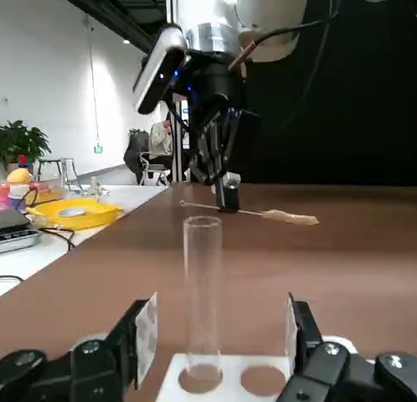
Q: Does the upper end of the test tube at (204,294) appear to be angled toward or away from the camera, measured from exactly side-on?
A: Toward.
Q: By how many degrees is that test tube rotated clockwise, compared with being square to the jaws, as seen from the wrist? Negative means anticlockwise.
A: 4
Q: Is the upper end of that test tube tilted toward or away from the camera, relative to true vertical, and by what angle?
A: 2 degrees toward.
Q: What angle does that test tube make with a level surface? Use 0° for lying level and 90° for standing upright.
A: 87 degrees.
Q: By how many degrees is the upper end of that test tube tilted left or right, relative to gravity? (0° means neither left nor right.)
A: 3 degrees right.
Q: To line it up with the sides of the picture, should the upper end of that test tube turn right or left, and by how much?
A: Turn it 2 degrees left.
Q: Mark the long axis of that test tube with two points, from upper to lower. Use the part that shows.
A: (206,216) and (201,382)
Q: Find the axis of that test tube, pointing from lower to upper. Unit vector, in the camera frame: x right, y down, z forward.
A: (0.03, -0.97, -0.25)
